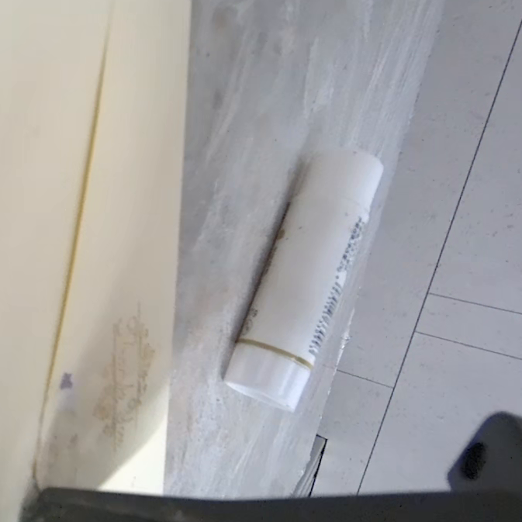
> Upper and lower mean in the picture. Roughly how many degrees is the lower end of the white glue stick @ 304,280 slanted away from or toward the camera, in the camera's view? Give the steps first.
Ends: lower 260,401; upper 353,149
Axis, upper to lower (right, down, forward): (-0.31, 0.90, -0.32)
Result: toward the camera by 19°
